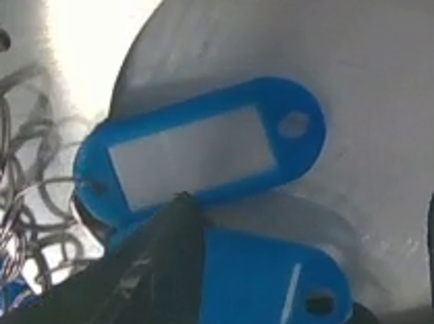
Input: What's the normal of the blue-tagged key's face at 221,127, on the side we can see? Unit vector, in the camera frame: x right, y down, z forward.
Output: x=-0.16, y=0.37, z=-0.92
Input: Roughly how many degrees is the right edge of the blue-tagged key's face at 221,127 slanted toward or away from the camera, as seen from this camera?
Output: 10 deg toward
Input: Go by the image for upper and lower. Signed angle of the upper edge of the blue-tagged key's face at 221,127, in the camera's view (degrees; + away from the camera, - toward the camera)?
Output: -19
